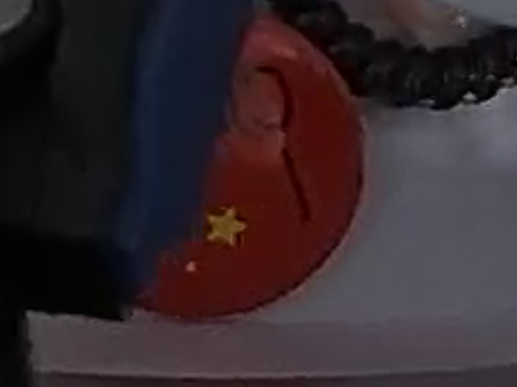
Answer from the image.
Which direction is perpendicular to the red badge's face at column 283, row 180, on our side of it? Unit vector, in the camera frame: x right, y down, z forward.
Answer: (0.26, 0.12, -0.96)
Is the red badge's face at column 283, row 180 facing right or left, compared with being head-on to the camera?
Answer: Right
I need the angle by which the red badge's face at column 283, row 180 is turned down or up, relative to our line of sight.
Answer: Down by 7 degrees
